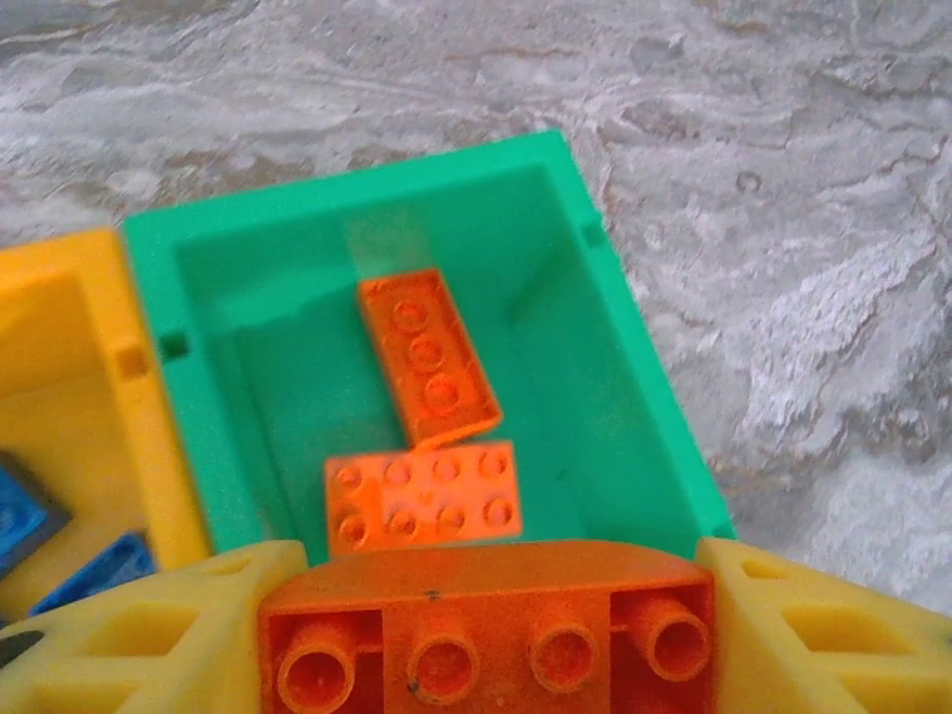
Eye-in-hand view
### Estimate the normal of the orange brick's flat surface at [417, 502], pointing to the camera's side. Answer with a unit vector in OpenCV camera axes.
[0.25, -0.20, -0.95]

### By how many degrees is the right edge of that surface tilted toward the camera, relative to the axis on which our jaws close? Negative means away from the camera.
-16

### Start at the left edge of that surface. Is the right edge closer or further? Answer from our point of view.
further

